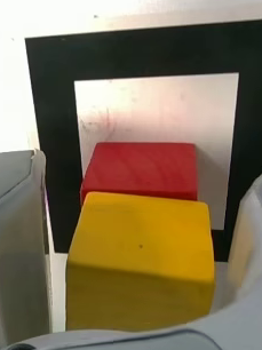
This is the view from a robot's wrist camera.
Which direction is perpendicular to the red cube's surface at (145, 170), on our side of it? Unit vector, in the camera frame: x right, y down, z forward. (-0.01, -0.86, -0.51)
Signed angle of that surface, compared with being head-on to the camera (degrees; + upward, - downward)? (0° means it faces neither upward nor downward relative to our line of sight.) 60
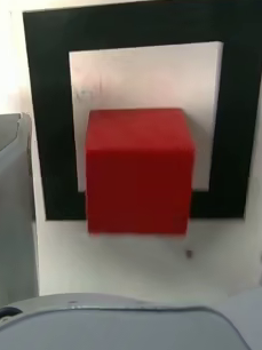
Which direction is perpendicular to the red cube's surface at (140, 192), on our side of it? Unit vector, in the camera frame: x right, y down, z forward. (0.04, 0.49, -0.87)
